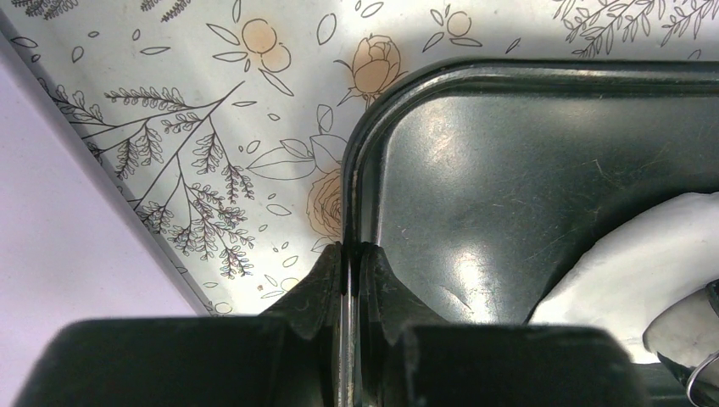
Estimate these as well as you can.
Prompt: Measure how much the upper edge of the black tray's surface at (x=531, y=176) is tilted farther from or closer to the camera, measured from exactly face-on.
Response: Closer to the camera by 31°.

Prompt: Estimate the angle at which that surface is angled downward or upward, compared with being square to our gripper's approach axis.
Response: Upward by 18°.

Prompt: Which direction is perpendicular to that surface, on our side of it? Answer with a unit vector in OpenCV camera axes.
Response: [0.07, 0.52, -0.85]

